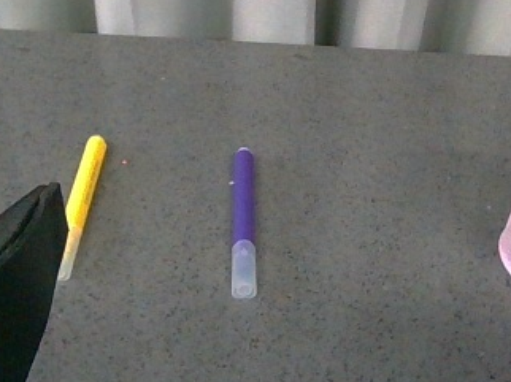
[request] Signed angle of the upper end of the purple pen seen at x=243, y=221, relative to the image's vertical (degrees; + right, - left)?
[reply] 0
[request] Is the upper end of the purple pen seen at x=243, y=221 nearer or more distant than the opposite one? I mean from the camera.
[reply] More distant
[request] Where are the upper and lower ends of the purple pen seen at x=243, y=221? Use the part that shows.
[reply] x=243, y=148 and x=244, y=297
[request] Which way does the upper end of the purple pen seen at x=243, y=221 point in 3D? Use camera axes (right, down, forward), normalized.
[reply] [-0.02, -0.66, 0.75]
